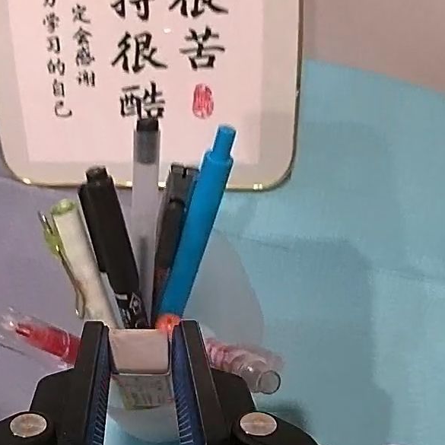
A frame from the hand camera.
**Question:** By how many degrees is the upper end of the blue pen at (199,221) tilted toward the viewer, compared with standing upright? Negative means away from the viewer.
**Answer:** -25

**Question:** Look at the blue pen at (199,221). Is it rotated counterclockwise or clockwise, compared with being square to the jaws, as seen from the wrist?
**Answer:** CW

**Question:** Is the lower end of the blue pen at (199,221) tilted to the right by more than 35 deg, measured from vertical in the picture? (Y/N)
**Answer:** N

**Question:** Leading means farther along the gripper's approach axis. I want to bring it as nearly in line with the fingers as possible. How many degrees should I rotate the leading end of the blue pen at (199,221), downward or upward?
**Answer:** turn it up by 73 deg

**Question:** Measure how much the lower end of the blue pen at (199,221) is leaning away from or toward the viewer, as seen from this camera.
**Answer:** away by 32 deg

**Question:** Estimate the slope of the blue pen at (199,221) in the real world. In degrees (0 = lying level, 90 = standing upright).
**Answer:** 61 deg

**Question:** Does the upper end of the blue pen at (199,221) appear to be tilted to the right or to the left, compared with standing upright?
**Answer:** right

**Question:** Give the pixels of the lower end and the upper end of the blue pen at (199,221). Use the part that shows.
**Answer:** (168,317) and (228,125)

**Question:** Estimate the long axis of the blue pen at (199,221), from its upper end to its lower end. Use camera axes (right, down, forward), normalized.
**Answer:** (-0.28, 0.83, 0.49)

